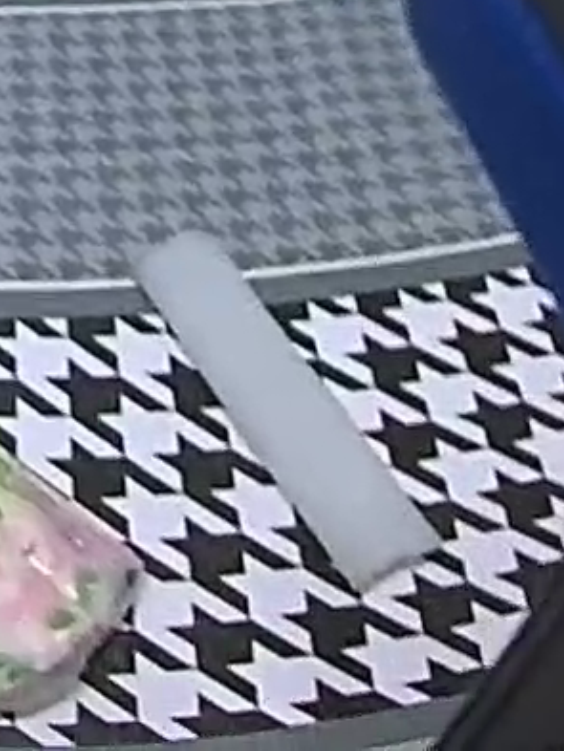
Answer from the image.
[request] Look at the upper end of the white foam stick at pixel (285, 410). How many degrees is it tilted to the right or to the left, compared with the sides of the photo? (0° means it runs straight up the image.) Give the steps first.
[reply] Ends: upper (166, 239); lower (406, 575)
Result: 36° to the left
